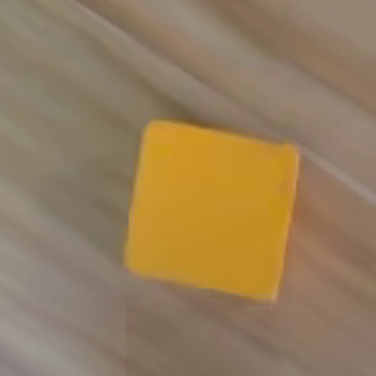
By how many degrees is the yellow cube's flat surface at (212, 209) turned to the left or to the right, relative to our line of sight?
0 deg.

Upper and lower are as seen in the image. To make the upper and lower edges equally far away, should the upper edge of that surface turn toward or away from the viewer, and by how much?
Turn it 3 deg toward the viewer.

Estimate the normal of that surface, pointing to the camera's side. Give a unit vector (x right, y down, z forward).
x=-0.02, y=-0.07, z=-1.00

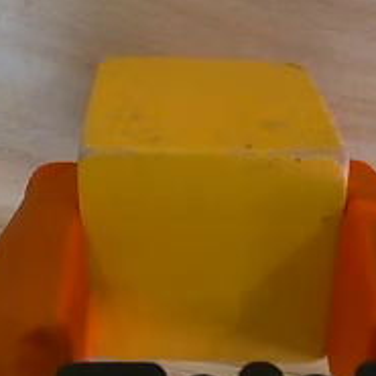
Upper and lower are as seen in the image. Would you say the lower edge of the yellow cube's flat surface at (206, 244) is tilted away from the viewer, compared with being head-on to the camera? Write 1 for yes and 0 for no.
1

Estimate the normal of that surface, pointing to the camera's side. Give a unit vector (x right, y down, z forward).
x=0.03, y=0.51, z=-0.86

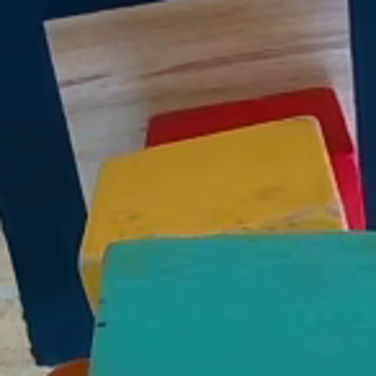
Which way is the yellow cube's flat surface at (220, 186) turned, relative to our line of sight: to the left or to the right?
Left.

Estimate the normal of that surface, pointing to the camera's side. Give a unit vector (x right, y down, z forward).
x=-0.27, y=-0.87, z=-0.42

